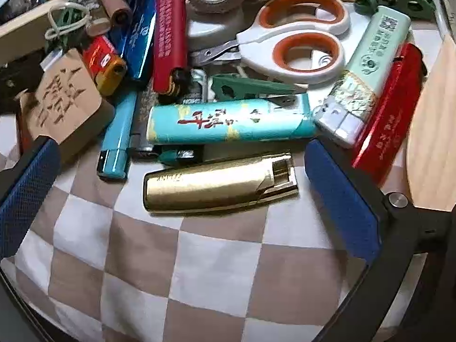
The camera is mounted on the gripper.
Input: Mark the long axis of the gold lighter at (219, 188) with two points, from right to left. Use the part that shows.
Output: (295, 173) and (142, 197)
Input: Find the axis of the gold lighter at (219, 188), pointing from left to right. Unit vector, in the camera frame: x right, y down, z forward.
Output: x=0.97, y=-0.17, z=-0.19
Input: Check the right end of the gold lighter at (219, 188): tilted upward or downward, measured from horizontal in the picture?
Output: Up
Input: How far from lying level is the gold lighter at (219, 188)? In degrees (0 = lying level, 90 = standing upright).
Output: 2 degrees
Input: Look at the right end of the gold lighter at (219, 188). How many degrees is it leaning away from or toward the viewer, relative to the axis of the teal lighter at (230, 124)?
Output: 0 degrees
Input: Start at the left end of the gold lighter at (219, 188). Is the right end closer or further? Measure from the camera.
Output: Closer
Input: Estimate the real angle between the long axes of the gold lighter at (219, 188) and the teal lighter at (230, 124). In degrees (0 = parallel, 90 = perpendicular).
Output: 13 degrees
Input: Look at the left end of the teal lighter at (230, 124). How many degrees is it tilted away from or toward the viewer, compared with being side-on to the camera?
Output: 13 degrees away
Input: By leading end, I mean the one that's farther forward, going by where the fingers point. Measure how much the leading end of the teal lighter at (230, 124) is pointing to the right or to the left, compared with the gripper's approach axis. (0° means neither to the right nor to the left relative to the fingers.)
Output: 71 degrees left
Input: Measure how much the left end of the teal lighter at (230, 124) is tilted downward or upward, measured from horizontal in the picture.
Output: 0 degrees
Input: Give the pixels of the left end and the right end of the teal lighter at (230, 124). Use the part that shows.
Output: (146, 122) and (314, 121)
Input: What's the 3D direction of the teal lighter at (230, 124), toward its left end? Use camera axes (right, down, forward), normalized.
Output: x=-0.98, y=-0.05, z=0.20
